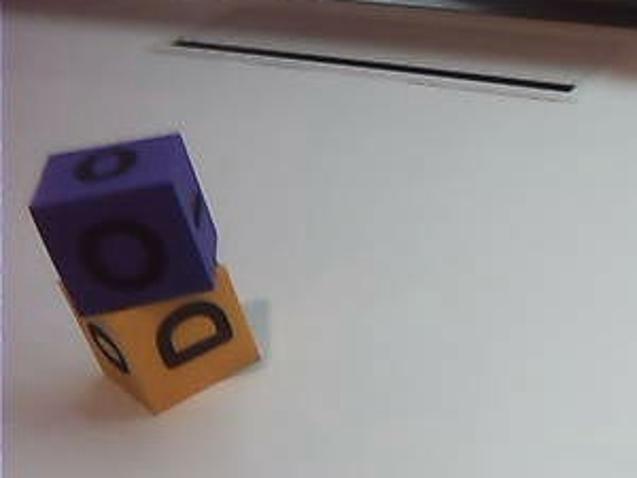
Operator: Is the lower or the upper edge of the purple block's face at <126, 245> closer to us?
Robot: The upper edge
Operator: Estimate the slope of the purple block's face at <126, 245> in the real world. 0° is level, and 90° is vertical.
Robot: 90 deg
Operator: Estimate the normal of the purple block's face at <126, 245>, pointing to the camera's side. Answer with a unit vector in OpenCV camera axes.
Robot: [0.07, 0.46, -0.89]
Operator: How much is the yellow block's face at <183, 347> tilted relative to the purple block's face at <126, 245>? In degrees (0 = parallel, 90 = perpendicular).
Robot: 27 deg
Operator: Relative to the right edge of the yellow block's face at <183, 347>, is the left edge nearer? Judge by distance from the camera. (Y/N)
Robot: Y
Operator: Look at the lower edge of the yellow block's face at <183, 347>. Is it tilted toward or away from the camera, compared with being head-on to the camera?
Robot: Away
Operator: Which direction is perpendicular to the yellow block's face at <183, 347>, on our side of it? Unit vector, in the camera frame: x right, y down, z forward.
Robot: [0.50, 0.27, -0.83]
